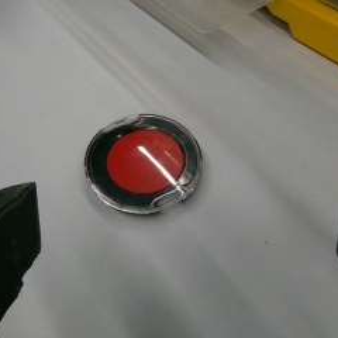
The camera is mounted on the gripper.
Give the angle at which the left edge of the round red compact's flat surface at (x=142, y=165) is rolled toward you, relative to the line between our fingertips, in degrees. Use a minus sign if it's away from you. 0
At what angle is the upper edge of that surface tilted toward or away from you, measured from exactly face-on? Away by 31 degrees
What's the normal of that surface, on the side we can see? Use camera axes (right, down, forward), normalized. x=0.04, y=-0.51, z=-0.86
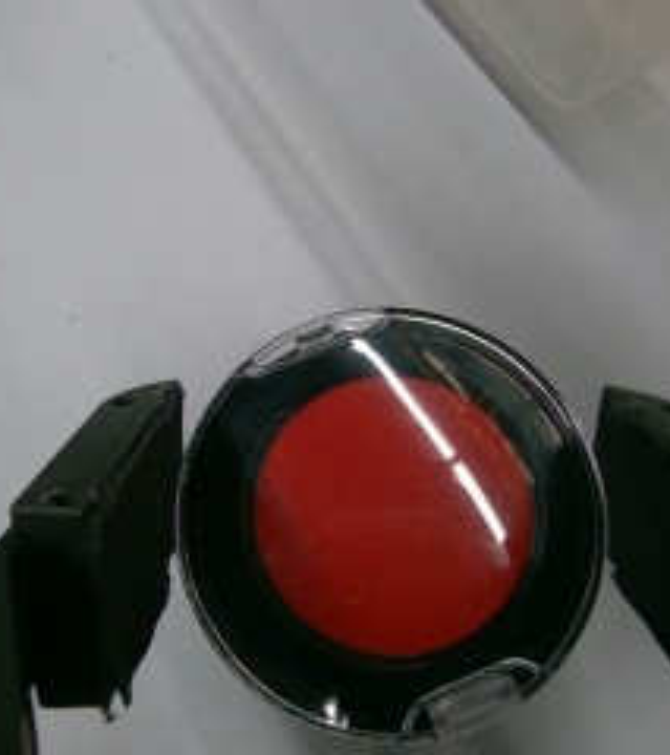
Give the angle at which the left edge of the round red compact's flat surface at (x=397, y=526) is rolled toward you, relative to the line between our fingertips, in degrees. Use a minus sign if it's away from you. -2
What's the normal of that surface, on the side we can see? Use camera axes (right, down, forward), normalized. x=0.00, y=-0.28, z=-0.96
